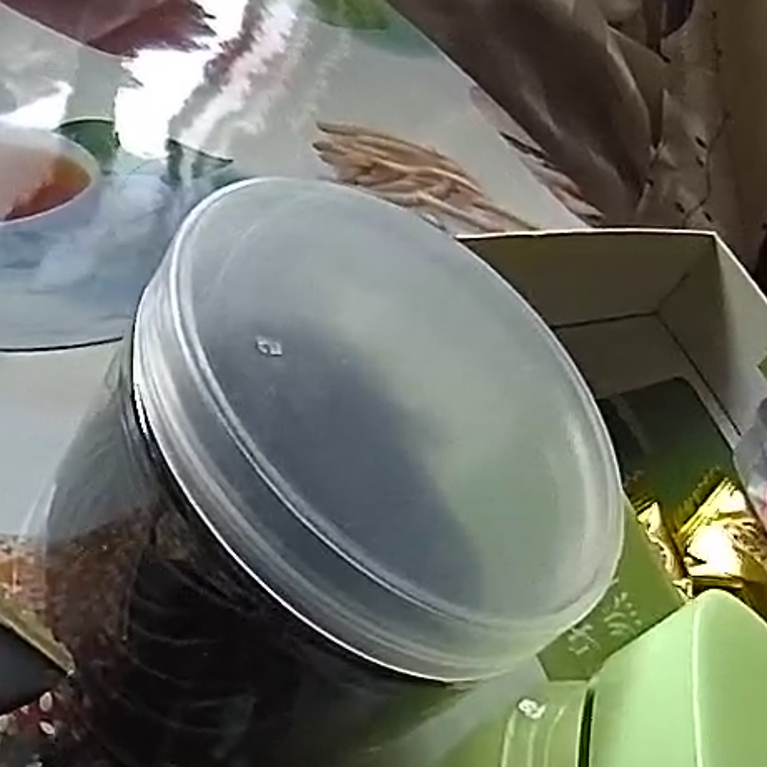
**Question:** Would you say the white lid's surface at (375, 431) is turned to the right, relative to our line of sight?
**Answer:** Yes

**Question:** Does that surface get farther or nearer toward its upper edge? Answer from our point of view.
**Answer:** Farther

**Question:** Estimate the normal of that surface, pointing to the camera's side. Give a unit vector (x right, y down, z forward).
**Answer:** (0.54, -0.60, -0.59)

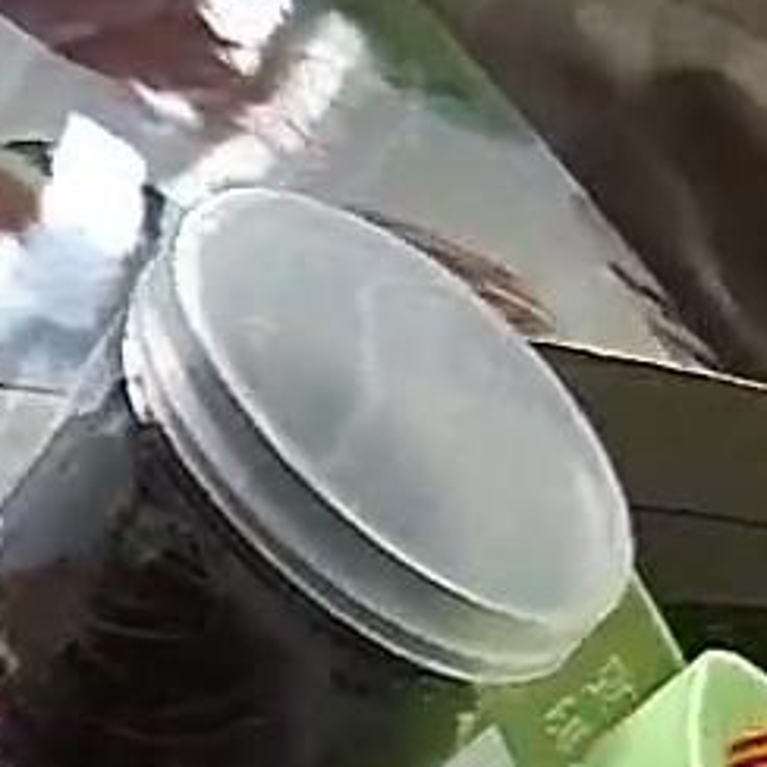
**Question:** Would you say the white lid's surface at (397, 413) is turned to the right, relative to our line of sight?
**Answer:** Yes

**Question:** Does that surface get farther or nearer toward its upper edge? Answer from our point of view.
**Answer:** Farther

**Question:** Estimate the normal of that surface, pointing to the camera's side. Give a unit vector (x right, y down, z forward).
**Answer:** (0.58, -0.67, -0.47)

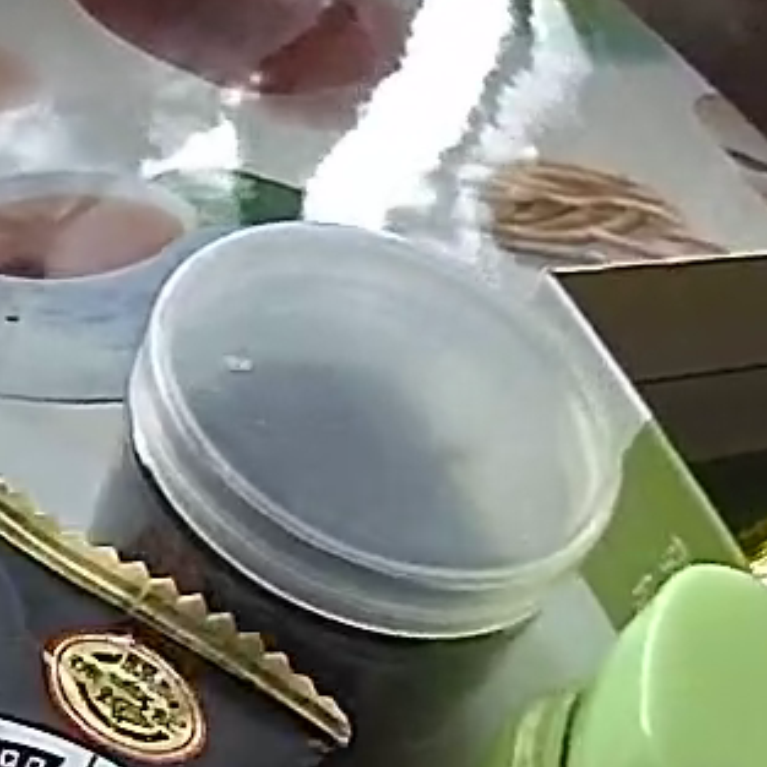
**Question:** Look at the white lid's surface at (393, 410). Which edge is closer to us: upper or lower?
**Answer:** Lower

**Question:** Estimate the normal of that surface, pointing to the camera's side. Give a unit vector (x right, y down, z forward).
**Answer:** (0.34, -0.68, -0.65)

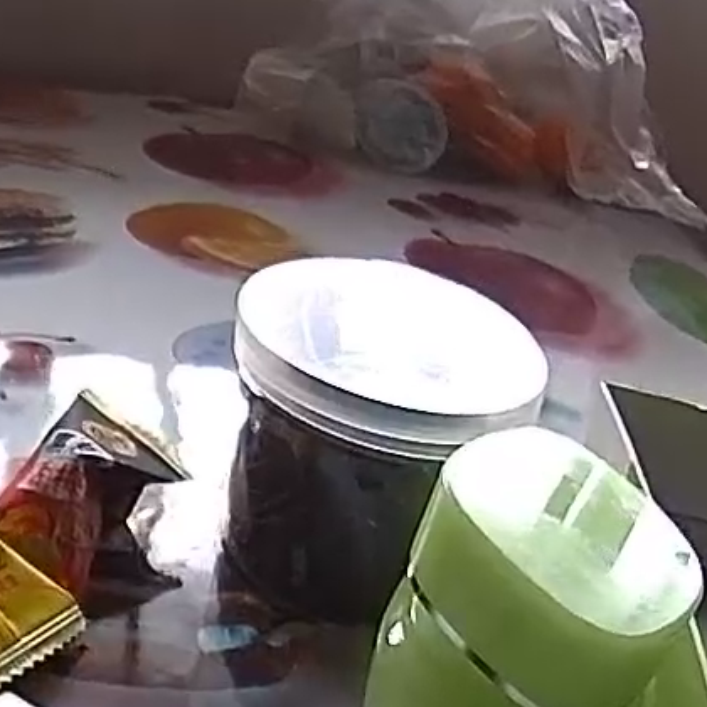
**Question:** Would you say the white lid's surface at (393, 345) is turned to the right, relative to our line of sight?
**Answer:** Yes

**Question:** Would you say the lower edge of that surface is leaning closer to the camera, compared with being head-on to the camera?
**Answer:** Yes

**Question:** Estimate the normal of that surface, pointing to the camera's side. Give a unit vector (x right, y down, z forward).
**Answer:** (0.16, -0.87, -0.47)

